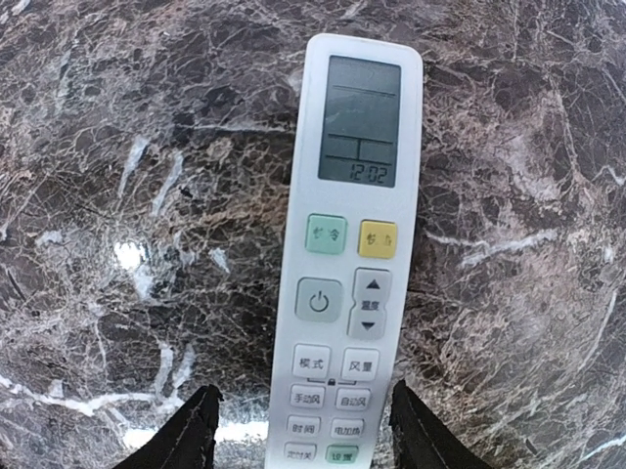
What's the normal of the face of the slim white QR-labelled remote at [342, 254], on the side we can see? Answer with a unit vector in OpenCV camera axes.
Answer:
(0.03, 0.02, -1.00)
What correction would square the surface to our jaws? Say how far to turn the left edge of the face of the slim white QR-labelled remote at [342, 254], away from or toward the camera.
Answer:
0°.
